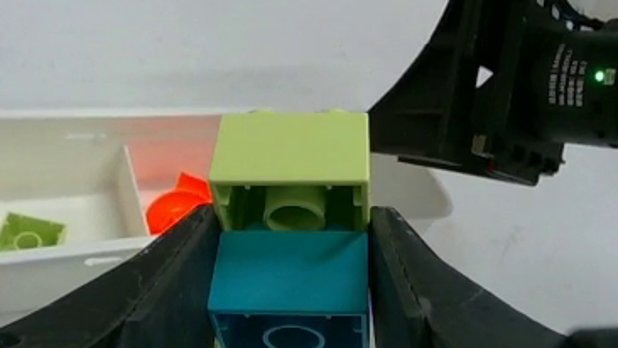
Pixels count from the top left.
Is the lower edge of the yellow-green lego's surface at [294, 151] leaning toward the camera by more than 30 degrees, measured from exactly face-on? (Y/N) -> Y
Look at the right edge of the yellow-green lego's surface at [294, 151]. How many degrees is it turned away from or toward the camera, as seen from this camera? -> Toward by 7 degrees
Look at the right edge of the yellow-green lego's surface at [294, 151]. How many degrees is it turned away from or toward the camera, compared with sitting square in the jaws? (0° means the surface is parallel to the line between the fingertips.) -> Toward by 3 degrees
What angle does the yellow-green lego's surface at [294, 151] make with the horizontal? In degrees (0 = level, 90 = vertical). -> 23 degrees
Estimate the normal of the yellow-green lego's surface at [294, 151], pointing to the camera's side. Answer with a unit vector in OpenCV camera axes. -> x=-0.08, y=-0.68, z=-0.73
